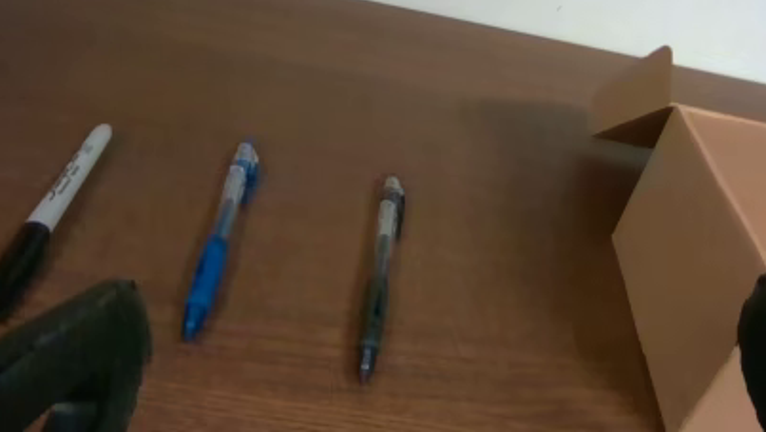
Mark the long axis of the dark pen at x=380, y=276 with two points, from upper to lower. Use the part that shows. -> x=396, y=177 and x=363, y=383
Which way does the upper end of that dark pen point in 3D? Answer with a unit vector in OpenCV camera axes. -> (0.12, -0.68, 0.72)
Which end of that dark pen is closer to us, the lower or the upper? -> the lower end
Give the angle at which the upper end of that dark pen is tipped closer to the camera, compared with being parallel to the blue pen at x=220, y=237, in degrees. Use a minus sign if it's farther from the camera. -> 1
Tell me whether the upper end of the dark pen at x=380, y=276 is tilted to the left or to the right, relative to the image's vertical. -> right
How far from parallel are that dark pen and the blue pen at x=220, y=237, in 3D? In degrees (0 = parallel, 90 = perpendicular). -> 6°
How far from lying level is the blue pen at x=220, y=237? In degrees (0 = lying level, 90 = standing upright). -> 0°
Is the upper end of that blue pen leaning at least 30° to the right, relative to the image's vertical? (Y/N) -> N
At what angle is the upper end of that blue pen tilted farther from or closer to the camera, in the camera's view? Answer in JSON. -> {"direction": "farther", "degrees": 45}
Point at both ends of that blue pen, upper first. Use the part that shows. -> x=251, y=144 and x=186, y=339
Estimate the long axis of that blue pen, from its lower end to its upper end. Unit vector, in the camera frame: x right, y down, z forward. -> (0.01, -0.68, 0.73)
